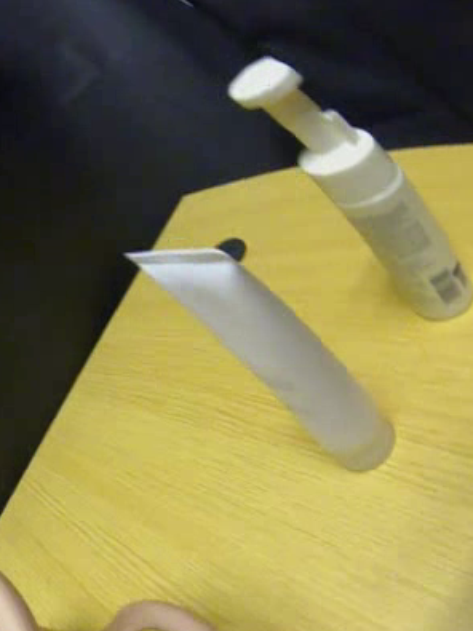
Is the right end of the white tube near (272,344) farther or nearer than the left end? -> Farther
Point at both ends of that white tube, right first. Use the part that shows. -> (378,464) and (149,235)
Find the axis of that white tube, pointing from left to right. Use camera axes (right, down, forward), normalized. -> [0.58, 0.61, 0.55]
